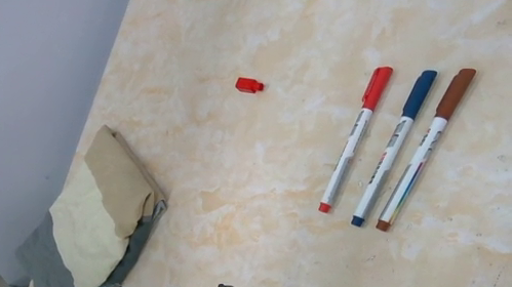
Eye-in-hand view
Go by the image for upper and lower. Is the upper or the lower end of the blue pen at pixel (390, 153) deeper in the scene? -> Upper.
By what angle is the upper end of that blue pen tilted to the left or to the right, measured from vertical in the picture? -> 26° right.
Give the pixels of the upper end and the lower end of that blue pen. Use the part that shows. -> (430, 69) and (355, 226)
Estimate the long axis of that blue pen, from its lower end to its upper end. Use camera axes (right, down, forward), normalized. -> [0.40, -0.90, 0.19]
